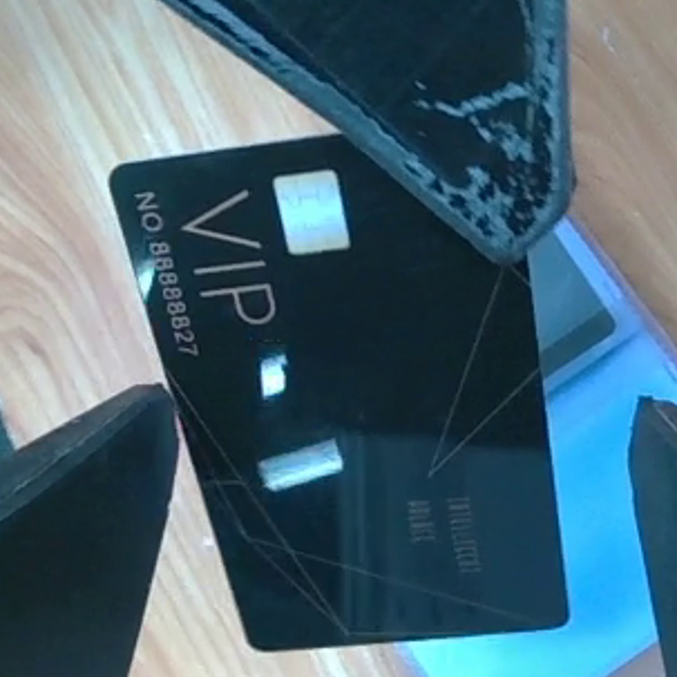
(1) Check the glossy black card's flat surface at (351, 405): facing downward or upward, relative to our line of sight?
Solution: Down
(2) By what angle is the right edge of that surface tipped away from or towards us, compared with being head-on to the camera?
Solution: 7 degrees towards
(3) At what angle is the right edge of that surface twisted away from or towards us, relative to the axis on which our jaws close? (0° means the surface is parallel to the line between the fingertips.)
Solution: 1 degree towards
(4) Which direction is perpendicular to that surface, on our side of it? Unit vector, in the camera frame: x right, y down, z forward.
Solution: [-0.12, 0.36, -0.93]
